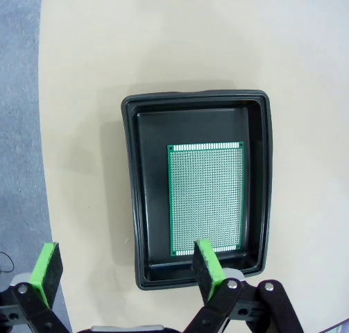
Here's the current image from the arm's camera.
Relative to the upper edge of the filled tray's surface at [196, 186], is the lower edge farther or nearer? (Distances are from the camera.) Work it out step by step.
Normal (right, down, forward): x=0.13, y=0.15, z=-0.98
Result: farther
